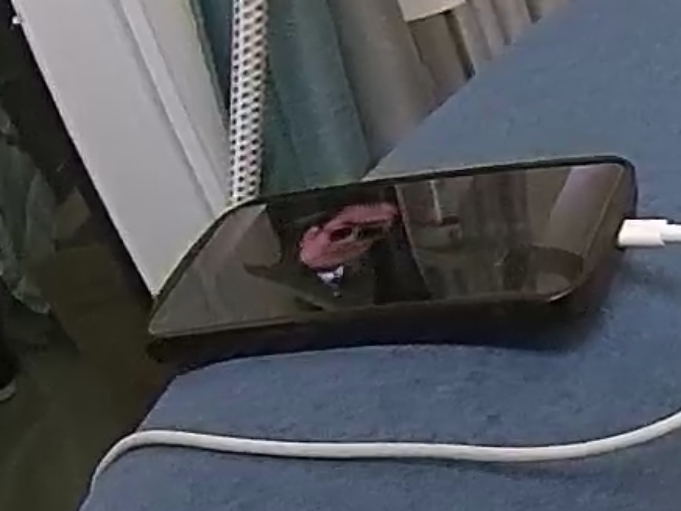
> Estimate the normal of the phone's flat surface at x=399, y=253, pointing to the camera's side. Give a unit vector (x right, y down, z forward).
(-0.34, -0.80, -0.49)
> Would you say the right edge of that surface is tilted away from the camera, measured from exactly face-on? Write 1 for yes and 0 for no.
0
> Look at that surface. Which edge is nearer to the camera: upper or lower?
lower
